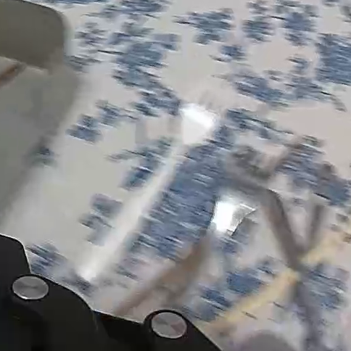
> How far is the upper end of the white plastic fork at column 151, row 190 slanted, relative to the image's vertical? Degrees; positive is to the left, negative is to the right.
-36
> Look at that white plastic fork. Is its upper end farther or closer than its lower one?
farther
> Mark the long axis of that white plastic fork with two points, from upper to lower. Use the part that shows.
column 212, row 97 and column 82, row 278
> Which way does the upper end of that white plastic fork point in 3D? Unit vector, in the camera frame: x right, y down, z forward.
x=0.45, y=-0.66, z=0.60
